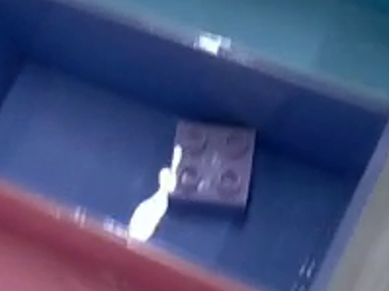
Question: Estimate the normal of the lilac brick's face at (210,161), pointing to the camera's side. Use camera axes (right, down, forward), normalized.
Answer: (0.04, -0.34, -0.94)

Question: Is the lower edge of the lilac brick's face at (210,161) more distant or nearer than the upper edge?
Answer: nearer

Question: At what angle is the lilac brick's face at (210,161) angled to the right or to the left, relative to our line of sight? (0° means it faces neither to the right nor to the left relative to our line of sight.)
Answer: to the right by 3°

